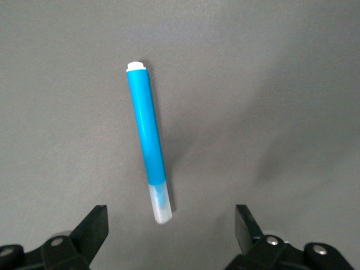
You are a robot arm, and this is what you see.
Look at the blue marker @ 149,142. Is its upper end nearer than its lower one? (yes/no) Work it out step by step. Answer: Ends: upper 134,61; lower 165,223
Axis, lower to upper (right, down, forward): x=-0.15, y=-0.96, z=-0.23
Result: Yes.
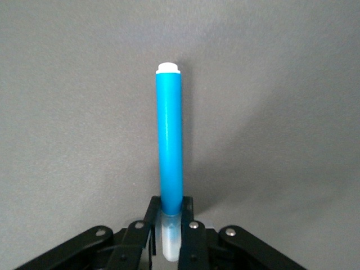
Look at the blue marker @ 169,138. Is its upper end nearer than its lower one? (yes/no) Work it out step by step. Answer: Ends: upper 166,62; lower 173,215
Axis, lower to upper (right, down, forward): x=-0.03, y=-0.98, z=-0.21
Result: Yes.
